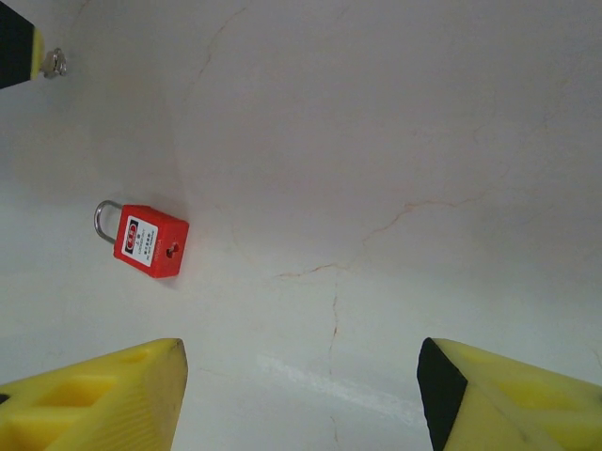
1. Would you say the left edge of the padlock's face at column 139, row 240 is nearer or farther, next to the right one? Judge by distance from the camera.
Farther
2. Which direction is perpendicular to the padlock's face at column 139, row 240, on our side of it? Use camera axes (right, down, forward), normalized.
[-0.47, -0.01, -0.88]
